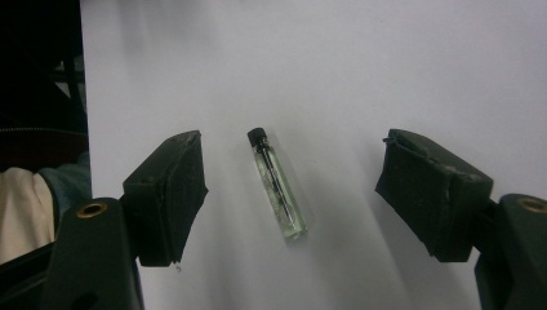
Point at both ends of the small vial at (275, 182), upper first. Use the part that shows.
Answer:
(254, 129) and (297, 238)
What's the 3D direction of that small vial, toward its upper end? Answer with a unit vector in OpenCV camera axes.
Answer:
[-0.35, -0.84, 0.42]
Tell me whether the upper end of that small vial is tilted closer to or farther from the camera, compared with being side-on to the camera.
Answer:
farther
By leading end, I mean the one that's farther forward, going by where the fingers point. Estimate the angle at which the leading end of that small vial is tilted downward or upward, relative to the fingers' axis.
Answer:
45° up
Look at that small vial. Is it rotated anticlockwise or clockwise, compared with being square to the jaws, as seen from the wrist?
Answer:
anticlockwise
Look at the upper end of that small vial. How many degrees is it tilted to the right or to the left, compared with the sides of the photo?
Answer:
22° left
